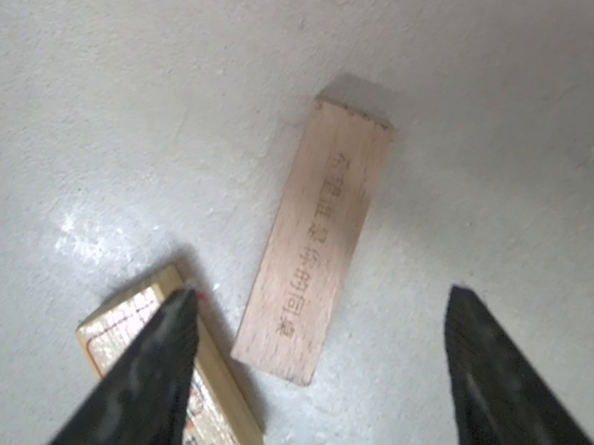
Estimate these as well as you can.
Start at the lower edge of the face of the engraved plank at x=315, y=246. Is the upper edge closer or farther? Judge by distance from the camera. closer
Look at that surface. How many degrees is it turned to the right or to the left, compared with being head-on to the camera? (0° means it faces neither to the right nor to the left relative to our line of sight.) 5° left
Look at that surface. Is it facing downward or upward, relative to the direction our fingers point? up
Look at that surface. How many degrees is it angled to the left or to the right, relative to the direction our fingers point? 5° left
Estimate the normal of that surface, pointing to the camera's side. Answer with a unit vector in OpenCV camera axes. [-0.12, 0.32, -0.94]
